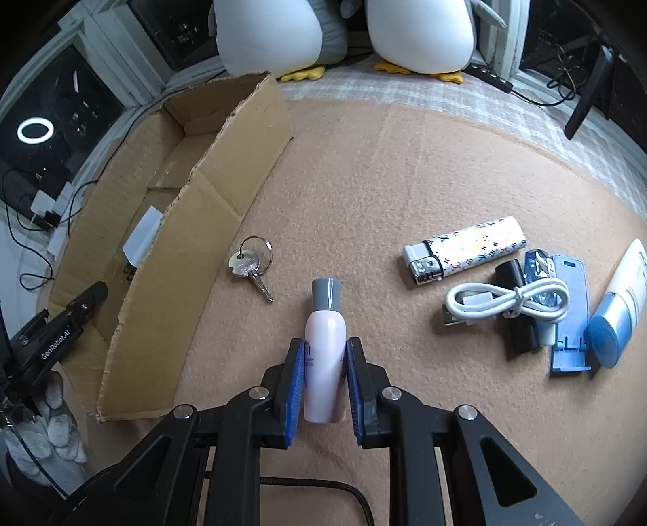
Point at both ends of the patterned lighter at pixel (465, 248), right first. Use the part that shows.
(522, 228) and (407, 268)

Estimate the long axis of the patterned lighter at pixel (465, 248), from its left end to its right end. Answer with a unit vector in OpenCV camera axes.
[0.94, -0.32, -0.10]

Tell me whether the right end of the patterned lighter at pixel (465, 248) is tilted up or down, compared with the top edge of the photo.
Up

